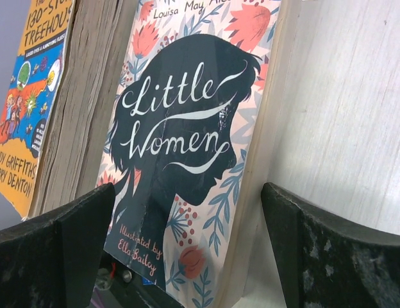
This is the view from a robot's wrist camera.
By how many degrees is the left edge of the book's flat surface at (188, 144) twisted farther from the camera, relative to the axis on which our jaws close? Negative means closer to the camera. 35
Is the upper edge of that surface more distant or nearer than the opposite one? more distant
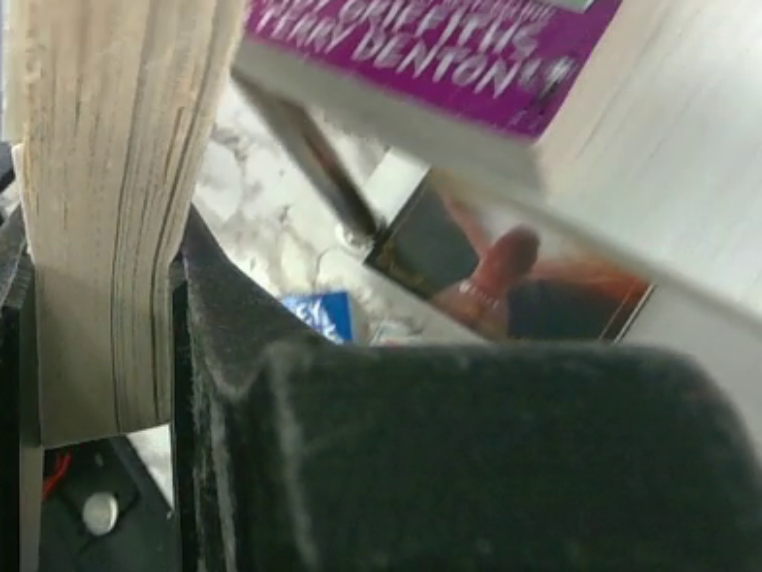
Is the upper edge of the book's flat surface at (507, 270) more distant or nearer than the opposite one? more distant
